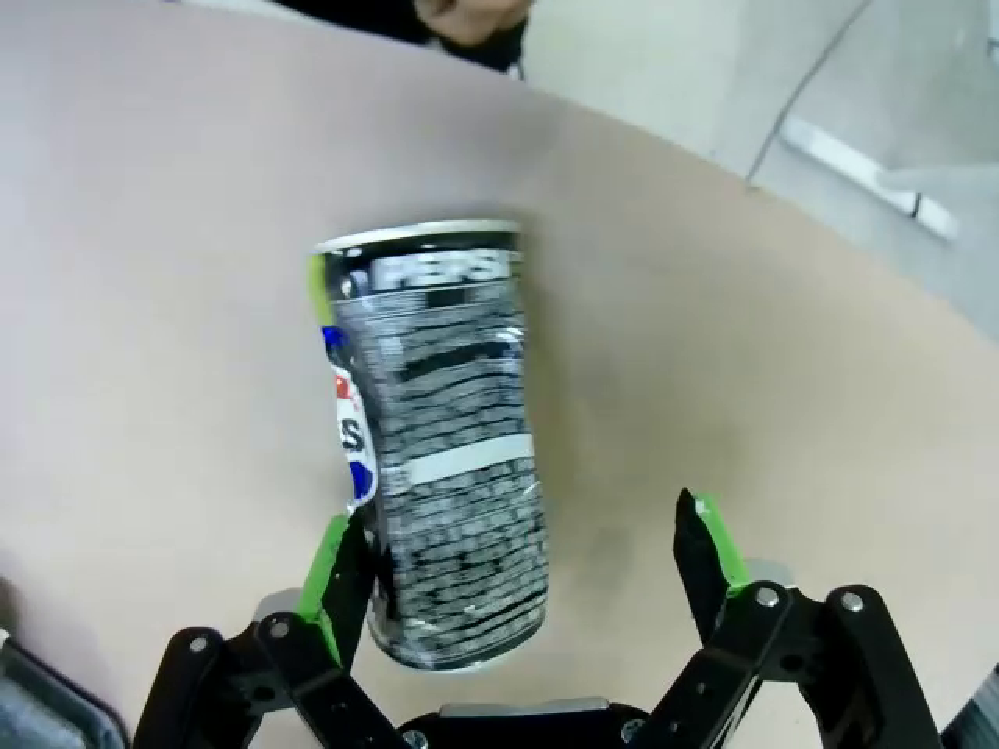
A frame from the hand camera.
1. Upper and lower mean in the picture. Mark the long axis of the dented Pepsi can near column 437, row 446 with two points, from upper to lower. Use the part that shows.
column 401, row 226 and column 481, row 666
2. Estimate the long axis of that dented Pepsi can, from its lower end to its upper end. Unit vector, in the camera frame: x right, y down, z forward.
x=-0.16, y=-0.98, z=-0.09
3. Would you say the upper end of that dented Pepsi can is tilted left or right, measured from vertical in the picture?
Left.
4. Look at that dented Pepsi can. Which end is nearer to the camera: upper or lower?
Upper.
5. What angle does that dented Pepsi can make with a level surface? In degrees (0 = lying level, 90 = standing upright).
8°.
